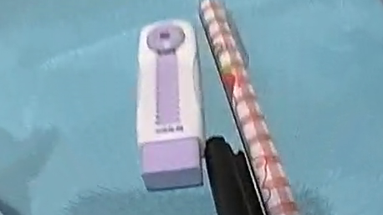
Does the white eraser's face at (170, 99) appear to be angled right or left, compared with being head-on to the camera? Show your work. Normal (right, down, forward): [-0.11, -0.65, -0.75]
Result: Left
